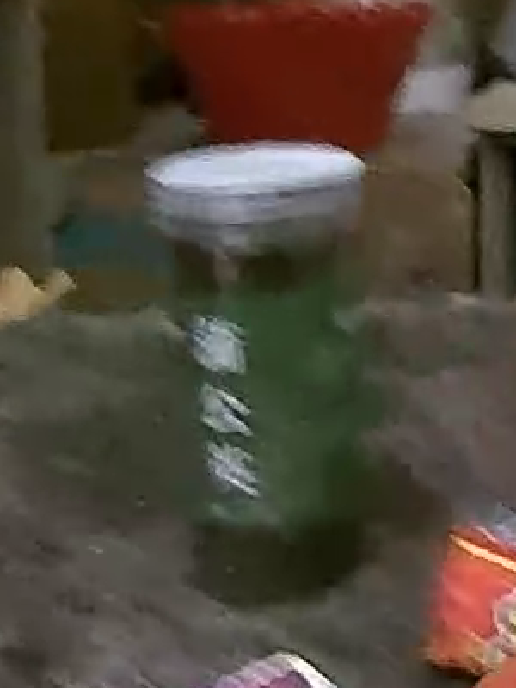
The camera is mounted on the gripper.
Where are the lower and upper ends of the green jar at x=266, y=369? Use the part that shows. x=290, y=596 and x=251, y=144
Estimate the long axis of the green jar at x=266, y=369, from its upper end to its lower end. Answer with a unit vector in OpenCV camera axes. x=0.09, y=0.96, z=0.28
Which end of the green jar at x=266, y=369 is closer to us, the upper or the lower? Upper
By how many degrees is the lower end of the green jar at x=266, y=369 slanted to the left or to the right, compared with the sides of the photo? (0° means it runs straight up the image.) Right by 5°
